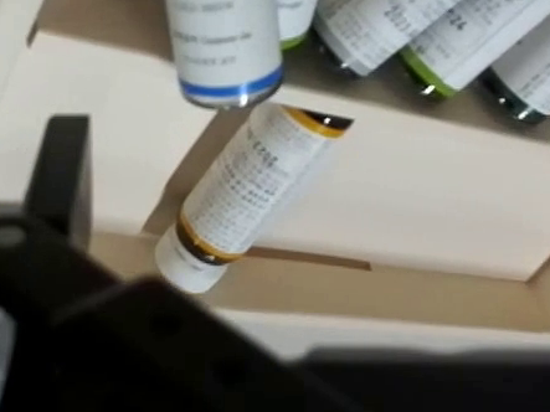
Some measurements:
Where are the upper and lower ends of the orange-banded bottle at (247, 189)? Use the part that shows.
(323, 96) and (169, 283)
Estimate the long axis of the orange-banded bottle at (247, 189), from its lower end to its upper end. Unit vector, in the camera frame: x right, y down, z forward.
(0.54, -0.63, -0.55)
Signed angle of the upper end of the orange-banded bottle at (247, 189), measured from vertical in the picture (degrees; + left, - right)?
-39
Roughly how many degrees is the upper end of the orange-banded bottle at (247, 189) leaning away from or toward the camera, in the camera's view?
toward the camera by 35 deg
